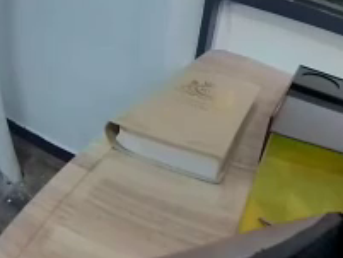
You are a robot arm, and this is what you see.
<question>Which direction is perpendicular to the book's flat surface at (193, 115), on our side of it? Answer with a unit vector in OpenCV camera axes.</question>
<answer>(0.00, -0.81, -0.59)</answer>
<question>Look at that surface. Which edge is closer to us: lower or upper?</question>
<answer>The lower edge.</answer>
